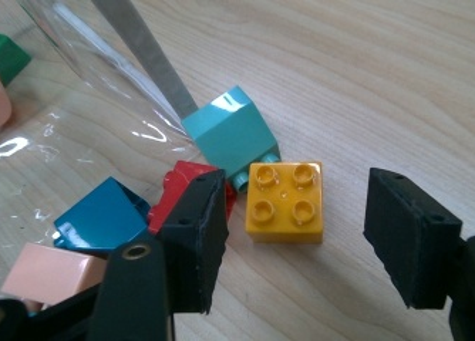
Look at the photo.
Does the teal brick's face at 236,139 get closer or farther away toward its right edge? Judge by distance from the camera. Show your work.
Normal (right, down, forward): (0.19, 0.21, -0.96)
Result: Farther away.
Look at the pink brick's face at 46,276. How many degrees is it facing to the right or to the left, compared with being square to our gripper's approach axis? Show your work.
Normal (right, down, forward): (-0.23, -0.42, -0.88)
Fingers: (0.10, -0.31, 0.95)
Result: 11 degrees left.
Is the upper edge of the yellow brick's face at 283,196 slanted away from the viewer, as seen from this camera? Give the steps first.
Normal (right, down, forward): (-0.24, -0.38, -0.89)
Result: Yes.
